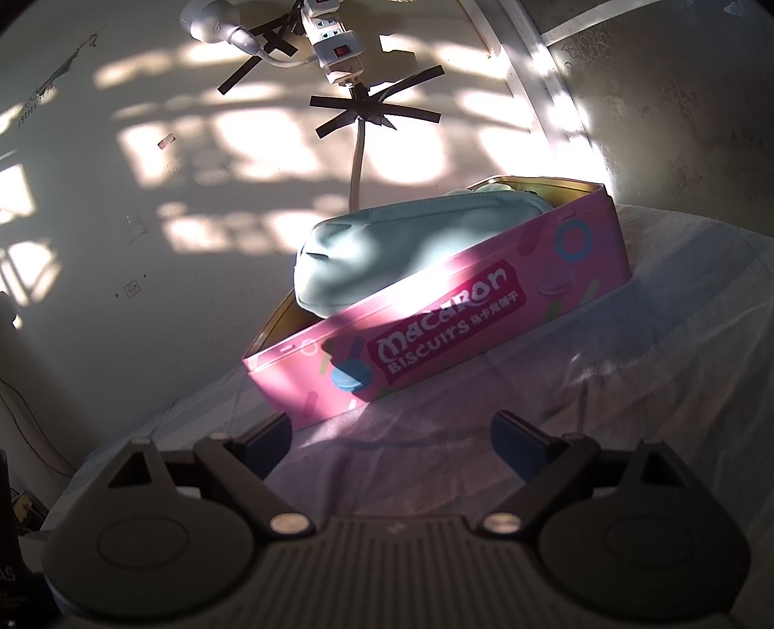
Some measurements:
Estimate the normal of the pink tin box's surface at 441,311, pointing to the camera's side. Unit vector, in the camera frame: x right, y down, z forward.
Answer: (0.01, 0.38, -0.92)
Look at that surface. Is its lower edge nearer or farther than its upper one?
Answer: Farther
